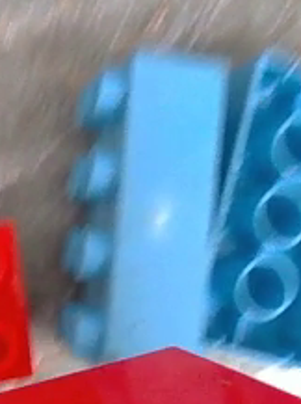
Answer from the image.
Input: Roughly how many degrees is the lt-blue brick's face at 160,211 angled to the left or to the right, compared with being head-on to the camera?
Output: Right by 16 degrees
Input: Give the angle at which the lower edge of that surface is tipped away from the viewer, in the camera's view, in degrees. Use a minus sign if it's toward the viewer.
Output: -2
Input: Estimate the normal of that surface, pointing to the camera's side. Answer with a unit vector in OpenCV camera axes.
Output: [0.27, -0.05, -0.96]
